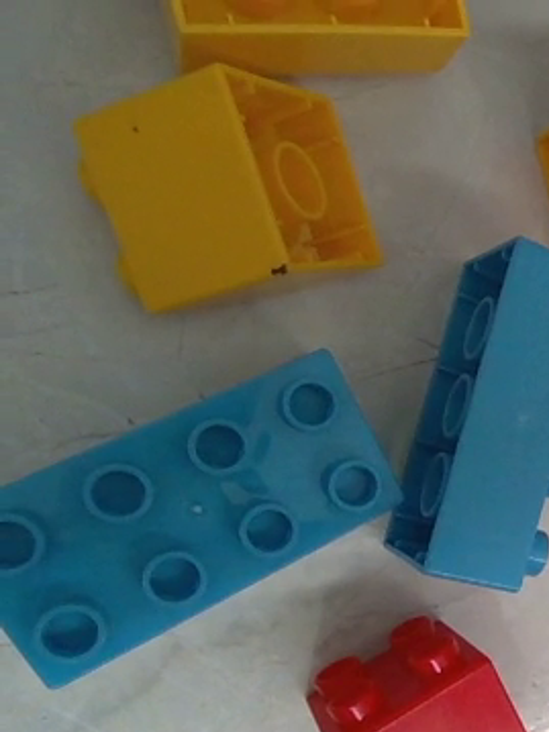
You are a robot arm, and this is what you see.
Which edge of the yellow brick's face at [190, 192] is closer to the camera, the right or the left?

right

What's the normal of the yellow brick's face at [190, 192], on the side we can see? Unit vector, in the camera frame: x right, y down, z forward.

x=-0.58, y=0.16, z=-0.80

